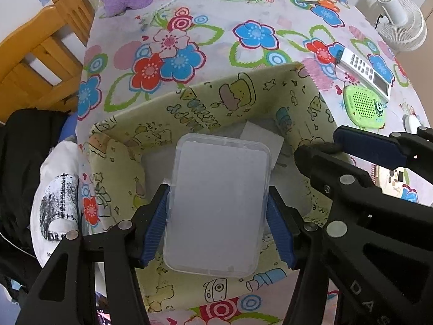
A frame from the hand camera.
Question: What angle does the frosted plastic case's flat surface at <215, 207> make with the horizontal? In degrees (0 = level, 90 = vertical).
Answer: 4°

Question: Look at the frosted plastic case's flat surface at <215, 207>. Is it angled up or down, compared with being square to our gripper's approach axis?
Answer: up

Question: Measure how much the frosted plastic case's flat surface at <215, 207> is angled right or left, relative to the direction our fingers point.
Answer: 0°

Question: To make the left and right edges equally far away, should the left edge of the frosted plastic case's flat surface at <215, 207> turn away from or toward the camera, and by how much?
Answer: turn it away from the camera by 1°

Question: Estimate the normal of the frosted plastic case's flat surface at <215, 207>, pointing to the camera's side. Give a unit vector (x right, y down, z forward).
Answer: (0.02, -0.12, -0.99)

